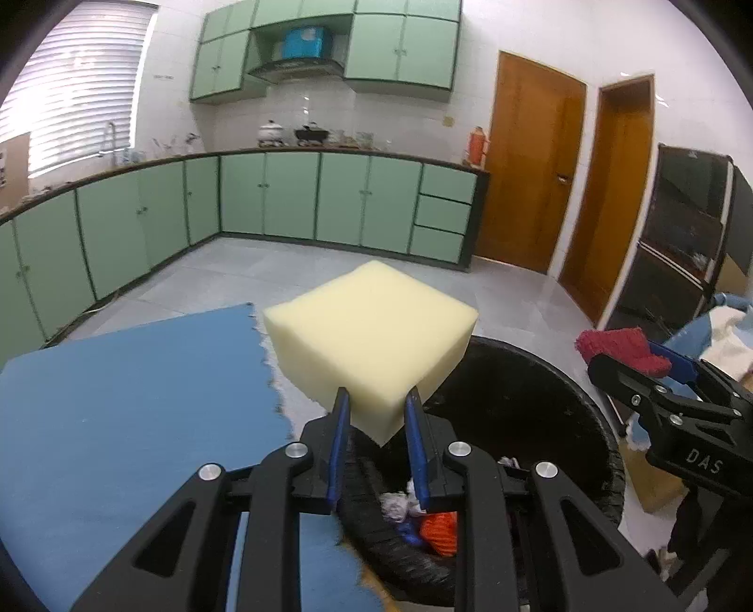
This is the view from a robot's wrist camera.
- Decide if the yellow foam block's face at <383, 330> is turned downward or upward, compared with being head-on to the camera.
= Up.
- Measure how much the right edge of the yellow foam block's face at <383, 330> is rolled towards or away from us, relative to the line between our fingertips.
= 7 degrees away.
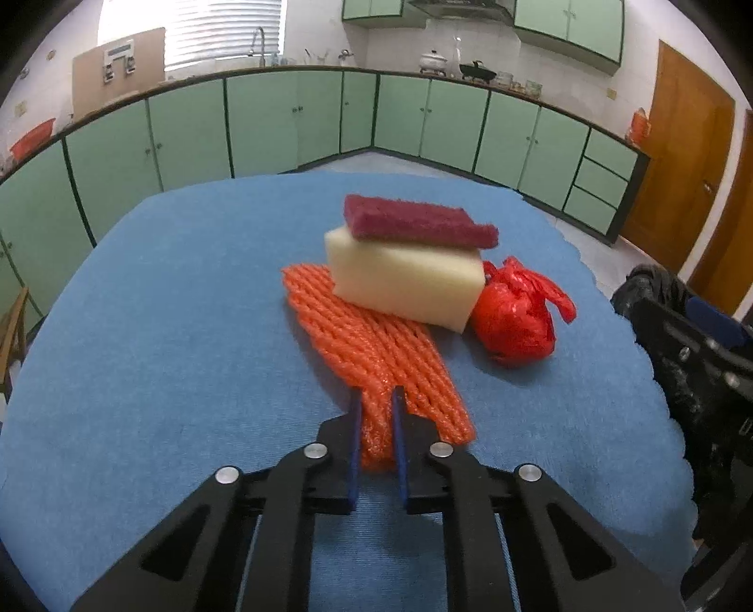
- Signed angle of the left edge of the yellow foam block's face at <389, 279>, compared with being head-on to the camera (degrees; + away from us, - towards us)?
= 9
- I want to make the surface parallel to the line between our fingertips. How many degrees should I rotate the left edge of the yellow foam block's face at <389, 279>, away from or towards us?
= Turn it 12 degrees towards us.
